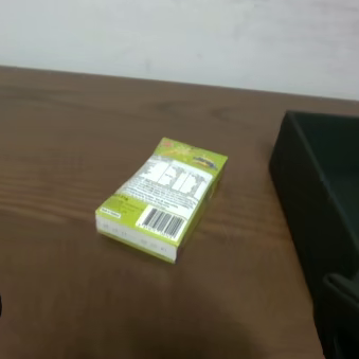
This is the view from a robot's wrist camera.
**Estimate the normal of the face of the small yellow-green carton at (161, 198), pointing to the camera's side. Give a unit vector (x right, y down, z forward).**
x=0.13, y=-0.76, z=-0.63

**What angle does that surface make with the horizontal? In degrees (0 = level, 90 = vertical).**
2°

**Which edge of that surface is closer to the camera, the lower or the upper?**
lower

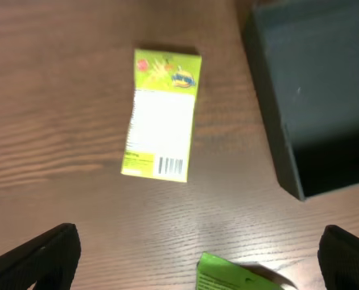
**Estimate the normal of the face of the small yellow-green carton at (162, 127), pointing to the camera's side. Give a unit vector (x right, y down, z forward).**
x=-0.03, y=0.04, z=-1.00

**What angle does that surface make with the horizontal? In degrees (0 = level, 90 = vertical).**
3°

